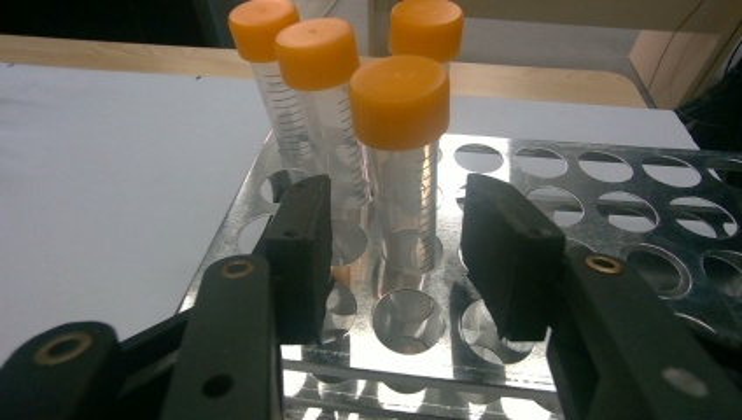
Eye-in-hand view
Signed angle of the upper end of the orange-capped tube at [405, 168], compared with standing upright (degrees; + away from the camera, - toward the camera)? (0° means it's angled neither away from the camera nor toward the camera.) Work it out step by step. Ends: upper [399, 55]; lower [410, 274]
Axis, lower to upper (right, down, forward): (-0.11, -0.66, -0.74)
Up: (-0.02, -0.68, -0.73)
Result: -2
